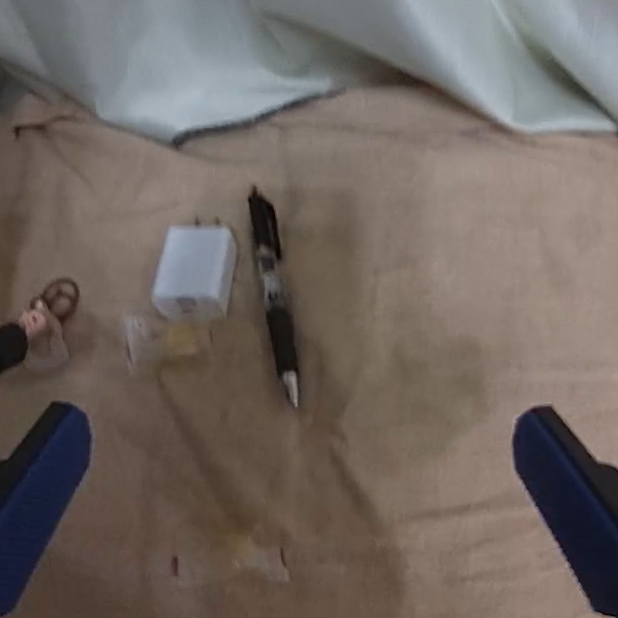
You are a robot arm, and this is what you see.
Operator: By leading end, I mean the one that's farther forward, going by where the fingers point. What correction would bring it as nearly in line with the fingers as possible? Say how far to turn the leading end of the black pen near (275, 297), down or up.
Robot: turn it 38° down
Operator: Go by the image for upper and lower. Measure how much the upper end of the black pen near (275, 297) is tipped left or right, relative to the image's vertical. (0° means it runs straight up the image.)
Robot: 9° left
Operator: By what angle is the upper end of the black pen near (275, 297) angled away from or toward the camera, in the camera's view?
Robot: 34° away from the camera
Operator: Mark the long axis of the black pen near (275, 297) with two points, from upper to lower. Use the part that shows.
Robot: (257, 187) and (293, 407)
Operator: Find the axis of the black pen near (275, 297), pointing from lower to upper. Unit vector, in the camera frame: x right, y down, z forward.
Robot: [-0.17, -0.84, 0.51]
